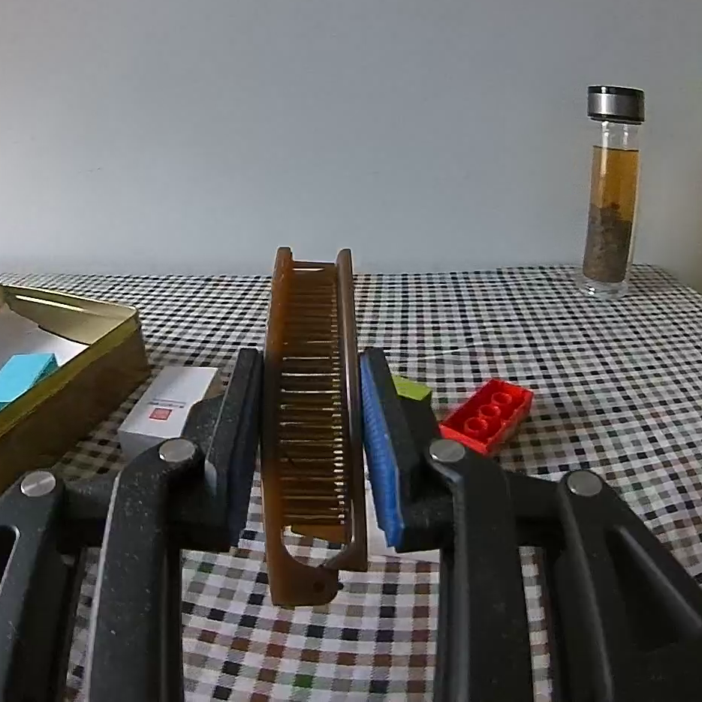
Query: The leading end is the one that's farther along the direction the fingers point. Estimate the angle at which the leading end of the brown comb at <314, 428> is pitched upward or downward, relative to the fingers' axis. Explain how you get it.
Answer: Ends: upper <308, 248>; lower <320, 606>
Axis, lower to upper (right, down, forward): x=-0.07, y=-0.89, z=0.45
Fingers: x=-0.09, y=-0.47, z=0.88
Result: 35 degrees up
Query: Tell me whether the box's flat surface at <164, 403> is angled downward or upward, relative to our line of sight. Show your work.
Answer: Normal (right, down, forward): x=0.00, y=-0.86, z=-0.51
Result: Up
